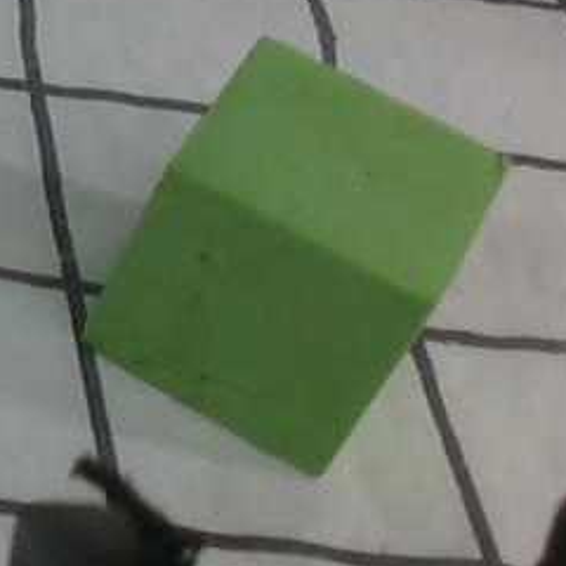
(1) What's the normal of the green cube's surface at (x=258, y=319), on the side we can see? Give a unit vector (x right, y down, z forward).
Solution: [-0.33, 0.56, -0.76]
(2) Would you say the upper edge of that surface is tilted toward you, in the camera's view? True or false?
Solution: true
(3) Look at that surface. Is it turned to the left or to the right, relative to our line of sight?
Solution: left
